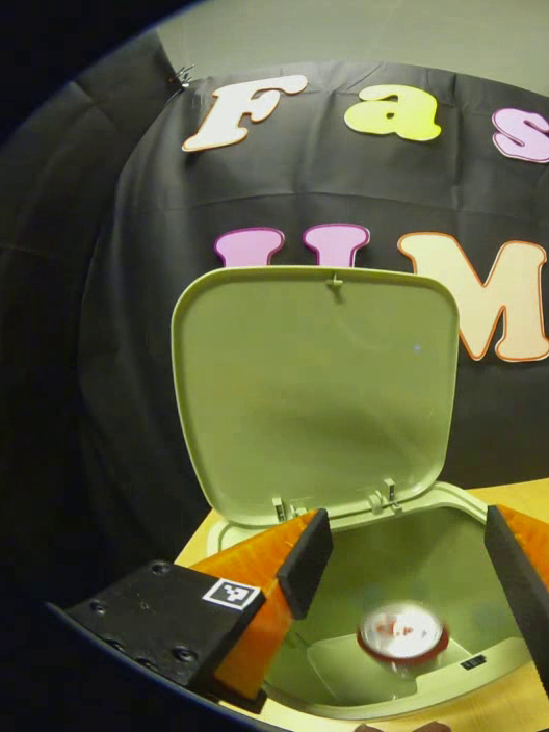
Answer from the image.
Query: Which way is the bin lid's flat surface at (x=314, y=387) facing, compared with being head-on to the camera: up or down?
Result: Down.
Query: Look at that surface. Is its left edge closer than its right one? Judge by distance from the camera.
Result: Yep.
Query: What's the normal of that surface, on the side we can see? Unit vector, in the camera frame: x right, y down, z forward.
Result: (0.15, 0.26, -0.96)
